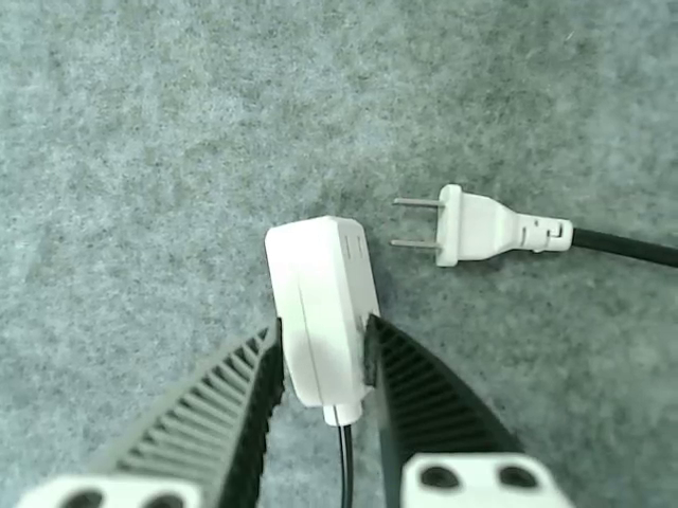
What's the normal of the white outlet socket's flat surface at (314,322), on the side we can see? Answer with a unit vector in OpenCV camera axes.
(-0.23, 0.07, -0.97)
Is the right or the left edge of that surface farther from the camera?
left
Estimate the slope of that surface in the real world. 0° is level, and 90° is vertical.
12 degrees
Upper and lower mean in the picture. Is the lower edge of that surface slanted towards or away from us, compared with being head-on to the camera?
away
